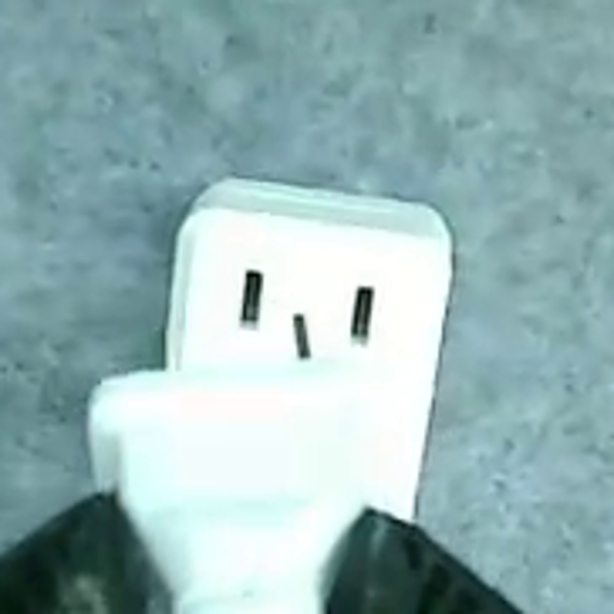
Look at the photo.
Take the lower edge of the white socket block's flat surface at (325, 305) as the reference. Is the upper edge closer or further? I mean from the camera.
closer
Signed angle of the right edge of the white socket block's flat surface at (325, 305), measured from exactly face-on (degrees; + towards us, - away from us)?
0
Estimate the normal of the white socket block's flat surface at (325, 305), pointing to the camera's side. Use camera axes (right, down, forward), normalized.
x=-0.02, y=0.27, z=-0.96
